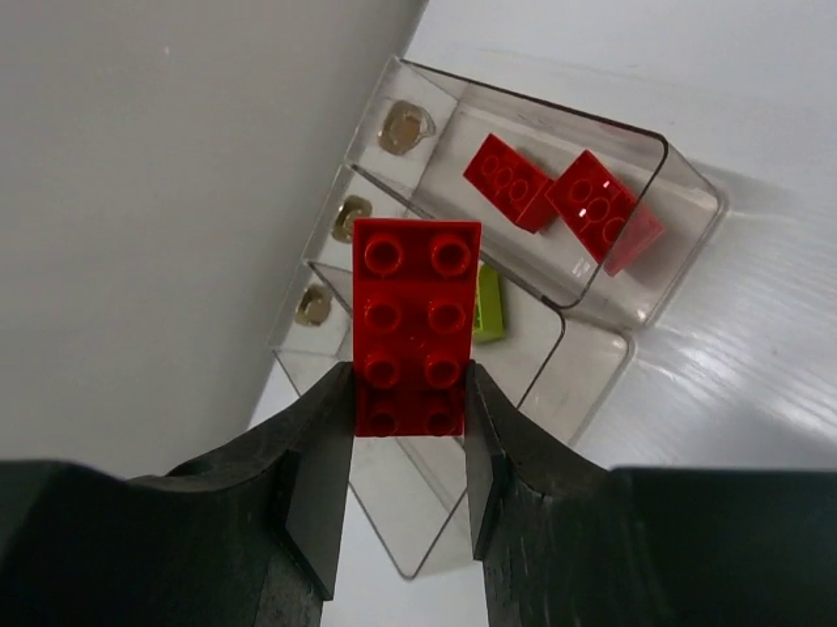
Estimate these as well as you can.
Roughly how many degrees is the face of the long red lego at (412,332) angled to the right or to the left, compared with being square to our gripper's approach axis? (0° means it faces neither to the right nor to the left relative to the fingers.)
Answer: 3 deg right
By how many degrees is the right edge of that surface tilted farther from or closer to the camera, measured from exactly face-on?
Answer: 1 deg farther
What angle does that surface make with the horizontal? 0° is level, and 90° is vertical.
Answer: 57 deg
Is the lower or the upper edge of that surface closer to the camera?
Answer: upper
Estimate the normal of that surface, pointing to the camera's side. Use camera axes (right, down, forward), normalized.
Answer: x=0.02, y=0.31, z=-0.95
